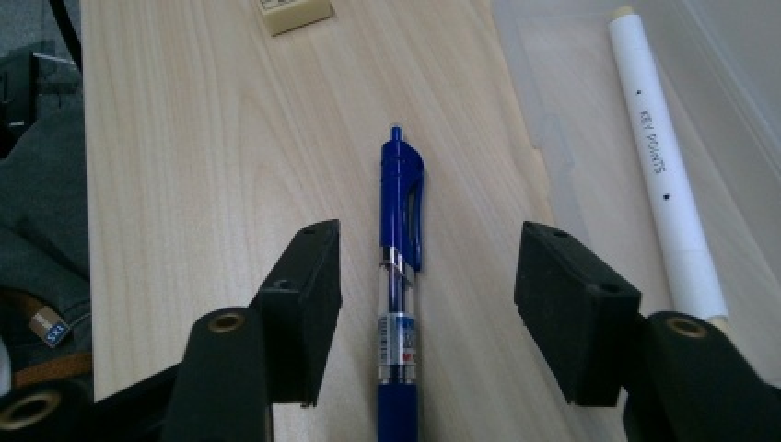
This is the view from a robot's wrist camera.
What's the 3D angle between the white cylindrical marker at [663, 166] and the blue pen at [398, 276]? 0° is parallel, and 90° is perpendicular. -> 2 deg
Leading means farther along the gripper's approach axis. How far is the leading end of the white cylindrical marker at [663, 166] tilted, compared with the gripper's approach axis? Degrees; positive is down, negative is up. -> -47
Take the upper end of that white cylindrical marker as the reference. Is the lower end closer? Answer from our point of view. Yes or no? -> Yes
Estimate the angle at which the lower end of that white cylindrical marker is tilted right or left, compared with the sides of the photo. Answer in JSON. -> {"direction": "right", "degrees": 15}
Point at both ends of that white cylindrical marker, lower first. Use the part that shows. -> [706, 329] and [620, 7]
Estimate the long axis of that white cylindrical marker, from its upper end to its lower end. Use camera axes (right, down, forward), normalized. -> [-0.07, 0.90, -0.43]
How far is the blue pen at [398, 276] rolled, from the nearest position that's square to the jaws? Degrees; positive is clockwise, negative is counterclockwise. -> 3
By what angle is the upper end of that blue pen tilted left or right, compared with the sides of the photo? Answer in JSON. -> {"direction": "right", "degrees": 2}
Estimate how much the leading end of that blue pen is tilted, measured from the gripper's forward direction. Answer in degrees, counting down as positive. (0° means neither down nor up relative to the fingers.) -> -46
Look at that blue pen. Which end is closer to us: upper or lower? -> Lower
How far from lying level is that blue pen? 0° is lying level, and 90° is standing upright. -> 1 deg
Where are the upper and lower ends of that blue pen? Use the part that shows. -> [402, 126] and [394, 441]
